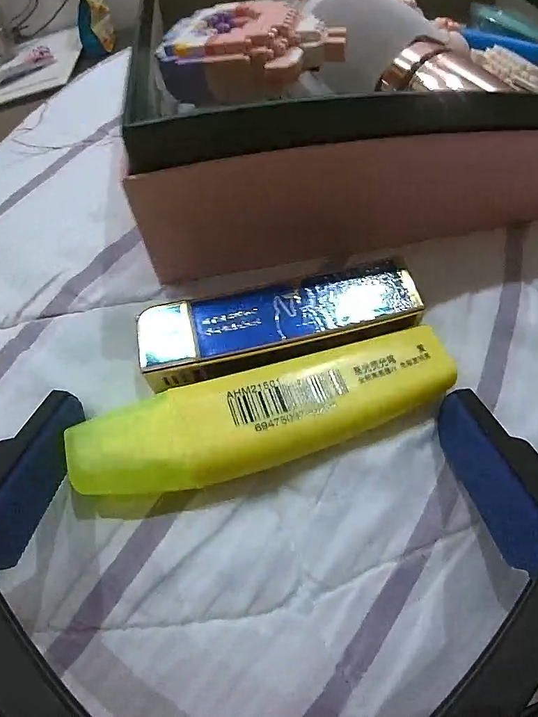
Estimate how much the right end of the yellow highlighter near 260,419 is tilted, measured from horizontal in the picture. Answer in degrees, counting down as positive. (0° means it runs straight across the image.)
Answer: -17
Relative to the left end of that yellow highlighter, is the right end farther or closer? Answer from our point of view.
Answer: farther
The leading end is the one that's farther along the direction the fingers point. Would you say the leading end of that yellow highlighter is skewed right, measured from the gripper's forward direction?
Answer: yes
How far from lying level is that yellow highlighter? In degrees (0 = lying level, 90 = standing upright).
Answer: 3 degrees
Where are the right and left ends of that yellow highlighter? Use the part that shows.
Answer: 449,349 and 66,468
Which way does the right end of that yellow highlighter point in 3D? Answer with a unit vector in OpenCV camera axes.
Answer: (0.94, -0.28, 0.18)
